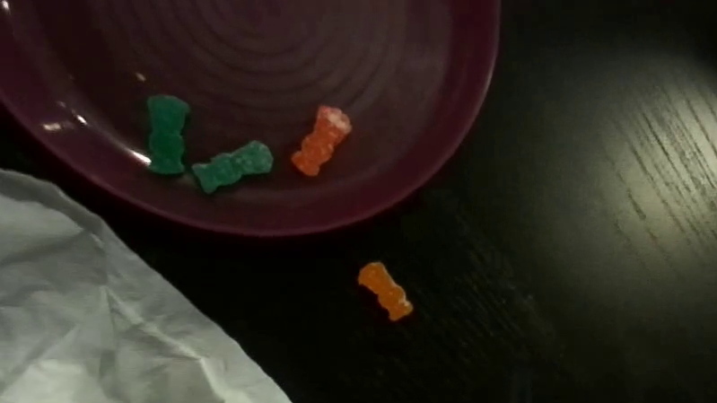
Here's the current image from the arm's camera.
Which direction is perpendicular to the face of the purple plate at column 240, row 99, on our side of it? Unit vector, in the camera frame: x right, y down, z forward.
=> (0.03, 0.07, -1.00)
